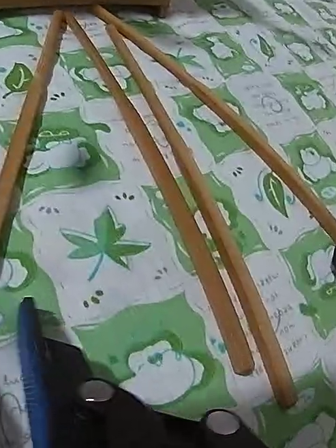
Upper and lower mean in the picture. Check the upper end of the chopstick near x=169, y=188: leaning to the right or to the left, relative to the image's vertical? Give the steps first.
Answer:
Ends: upper x=66, y=13; lower x=246, y=375
Result: To the left.
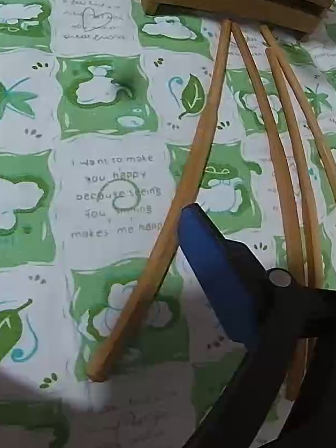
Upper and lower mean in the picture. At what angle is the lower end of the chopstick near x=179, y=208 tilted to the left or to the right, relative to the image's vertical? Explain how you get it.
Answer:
Ends: lower x=94, y=381; upper x=229, y=20
Result: To the left by 21°.
